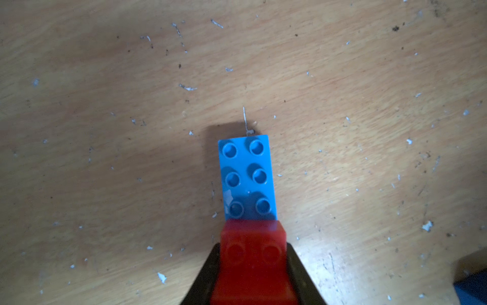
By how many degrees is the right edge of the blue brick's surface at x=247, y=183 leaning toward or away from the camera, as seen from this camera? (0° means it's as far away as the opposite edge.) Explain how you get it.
Normal (right, down, forward): (-0.04, -0.06, -1.00)
Result: toward the camera by 1°
